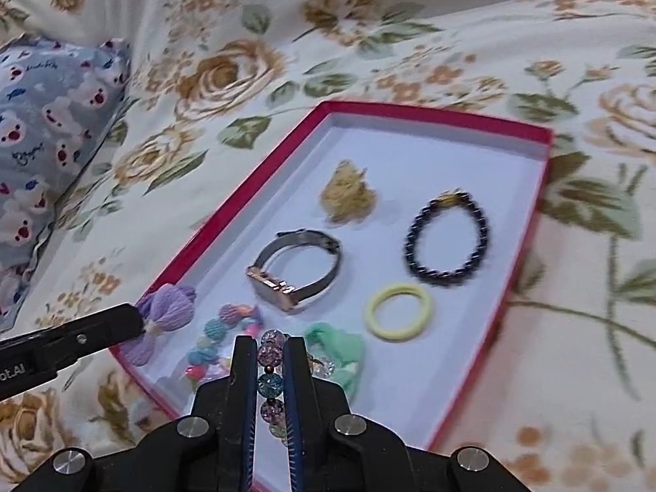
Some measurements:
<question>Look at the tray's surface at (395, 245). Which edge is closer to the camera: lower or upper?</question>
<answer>lower</answer>
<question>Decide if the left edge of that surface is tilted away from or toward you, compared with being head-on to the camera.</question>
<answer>away</answer>
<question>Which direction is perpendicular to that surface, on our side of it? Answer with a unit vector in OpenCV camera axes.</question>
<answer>(-0.30, -0.62, -0.72)</answer>
